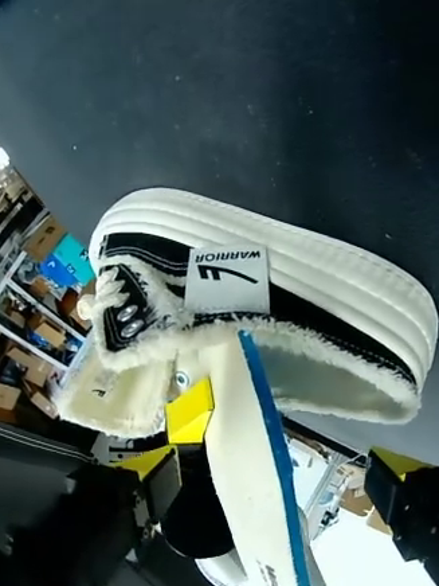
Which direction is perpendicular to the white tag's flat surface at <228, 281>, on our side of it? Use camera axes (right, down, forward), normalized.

[-0.30, -0.34, -0.89]

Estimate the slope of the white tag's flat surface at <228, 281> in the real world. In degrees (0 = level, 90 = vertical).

78°.

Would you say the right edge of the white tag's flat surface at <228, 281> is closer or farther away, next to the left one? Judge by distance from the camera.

Closer.

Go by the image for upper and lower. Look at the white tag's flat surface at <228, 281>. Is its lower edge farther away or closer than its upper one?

Closer.

